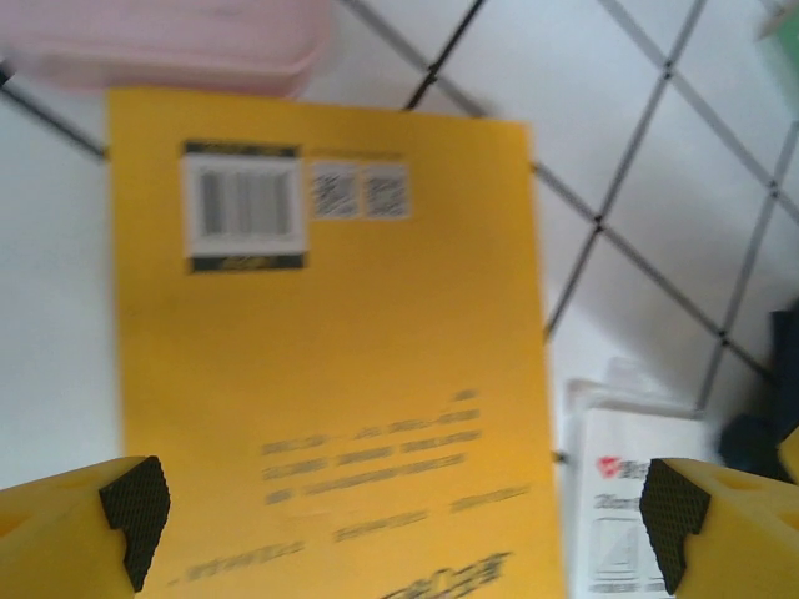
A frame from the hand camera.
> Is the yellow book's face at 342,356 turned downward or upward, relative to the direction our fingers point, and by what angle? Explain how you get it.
Normal (right, down, forward): x=0.40, y=-0.07, z=-0.91
Fingers: x=0.00, y=-0.44, z=0.90
Result: 30° upward
